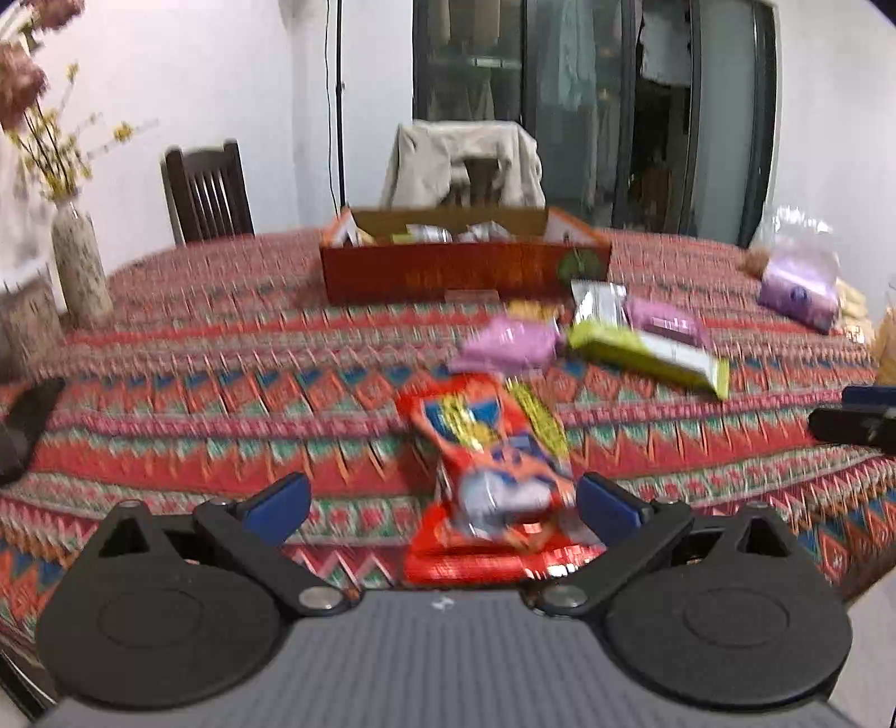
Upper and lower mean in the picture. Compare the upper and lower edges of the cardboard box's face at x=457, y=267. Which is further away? Lower.
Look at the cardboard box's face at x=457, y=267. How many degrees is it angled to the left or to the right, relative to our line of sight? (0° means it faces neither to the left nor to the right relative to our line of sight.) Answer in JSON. {"direction": "right", "degrees": 7}
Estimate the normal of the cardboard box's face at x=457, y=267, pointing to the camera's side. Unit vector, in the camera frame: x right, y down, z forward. x=0.10, y=0.54, z=-0.84
